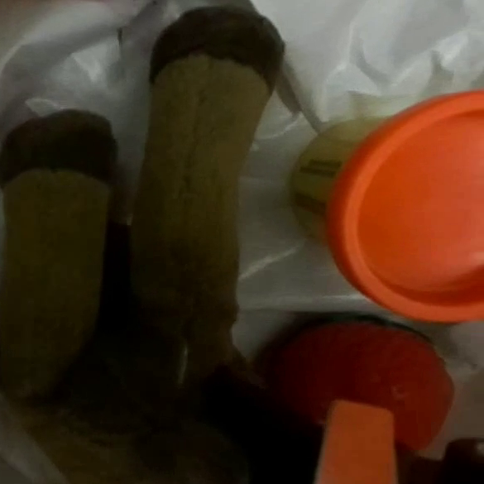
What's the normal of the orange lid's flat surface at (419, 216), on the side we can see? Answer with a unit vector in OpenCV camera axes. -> x=0.18, y=0.39, z=-0.90
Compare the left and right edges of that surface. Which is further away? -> right
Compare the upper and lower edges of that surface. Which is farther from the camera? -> lower
